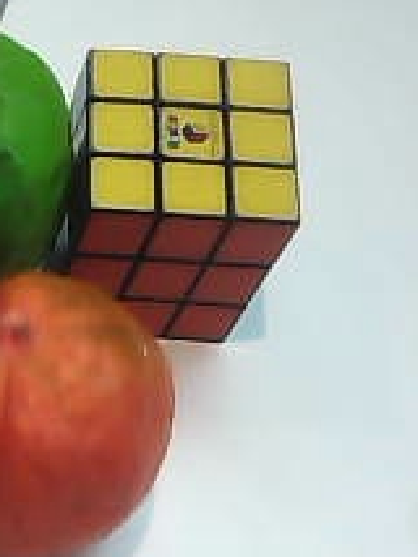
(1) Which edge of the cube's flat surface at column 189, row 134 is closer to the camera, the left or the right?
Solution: the left edge
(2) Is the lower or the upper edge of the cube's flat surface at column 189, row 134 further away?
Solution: the upper edge
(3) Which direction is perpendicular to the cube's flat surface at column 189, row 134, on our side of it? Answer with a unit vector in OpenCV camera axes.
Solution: x=0.31, y=-0.56, z=-0.77
